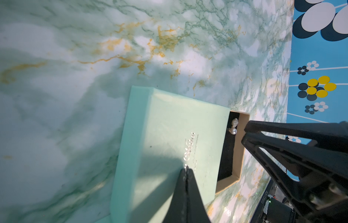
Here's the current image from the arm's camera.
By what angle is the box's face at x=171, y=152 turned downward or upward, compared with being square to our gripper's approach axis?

17 degrees up

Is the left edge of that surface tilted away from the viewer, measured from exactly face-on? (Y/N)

N

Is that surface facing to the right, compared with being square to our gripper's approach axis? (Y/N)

Y

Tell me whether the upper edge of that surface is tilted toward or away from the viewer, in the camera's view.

Toward

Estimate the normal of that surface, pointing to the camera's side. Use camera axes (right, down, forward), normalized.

(0.59, 0.16, -0.79)

